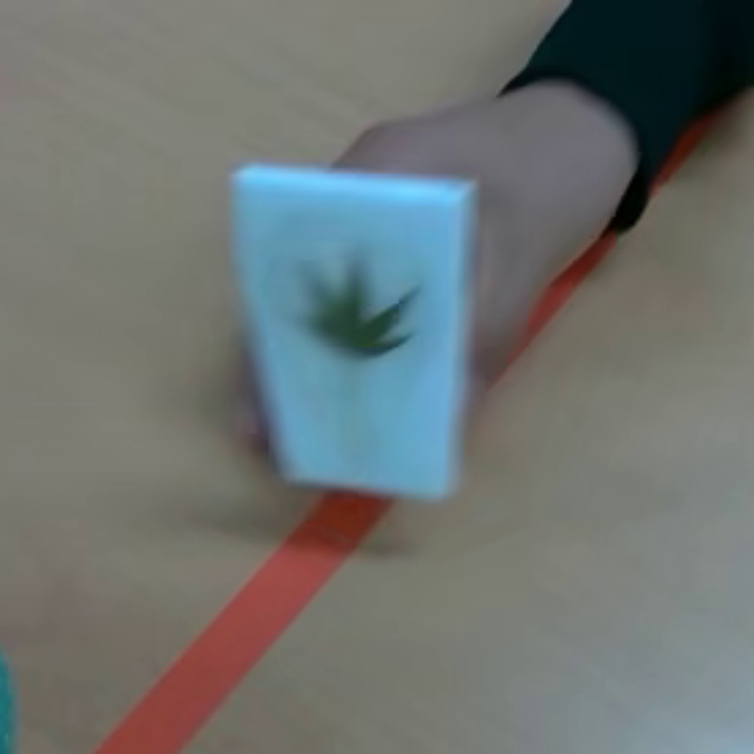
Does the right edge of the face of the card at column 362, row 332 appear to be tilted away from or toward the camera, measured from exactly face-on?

toward the camera

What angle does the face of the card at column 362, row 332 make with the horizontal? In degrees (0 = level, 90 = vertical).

68 degrees

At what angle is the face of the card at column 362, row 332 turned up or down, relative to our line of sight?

26 degrees down

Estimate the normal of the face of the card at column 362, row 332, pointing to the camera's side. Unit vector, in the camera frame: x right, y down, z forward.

(-0.19, 0.46, -0.87)

